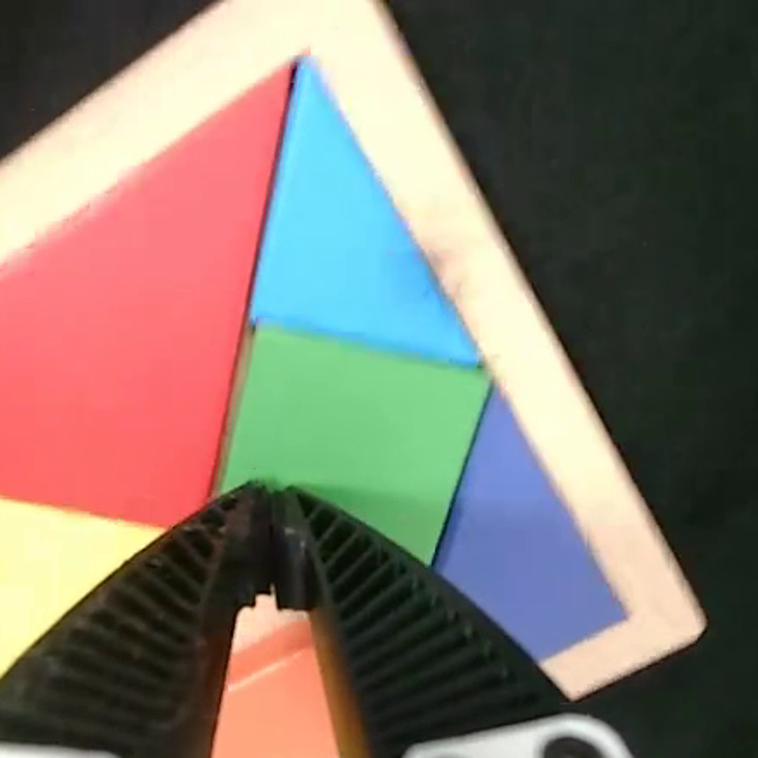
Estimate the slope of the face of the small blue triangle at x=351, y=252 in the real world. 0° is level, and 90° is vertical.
2°.
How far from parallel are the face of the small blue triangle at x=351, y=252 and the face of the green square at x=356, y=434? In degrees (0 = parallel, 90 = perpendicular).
1°.
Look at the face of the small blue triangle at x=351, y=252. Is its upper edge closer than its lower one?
Yes.
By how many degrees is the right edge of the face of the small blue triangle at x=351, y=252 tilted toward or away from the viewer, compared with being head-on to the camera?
Away from the viewer by 2°.
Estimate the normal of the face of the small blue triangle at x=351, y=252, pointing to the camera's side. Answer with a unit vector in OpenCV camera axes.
(0.07, 0.38, -0.92)
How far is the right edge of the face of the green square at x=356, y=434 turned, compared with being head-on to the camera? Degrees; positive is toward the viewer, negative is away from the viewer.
-1
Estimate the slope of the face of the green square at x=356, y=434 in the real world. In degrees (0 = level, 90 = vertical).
2°.
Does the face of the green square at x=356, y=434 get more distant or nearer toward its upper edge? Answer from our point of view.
Nearer.
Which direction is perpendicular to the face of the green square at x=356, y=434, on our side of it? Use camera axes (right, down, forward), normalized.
(0.05, 0.36, -0.93)
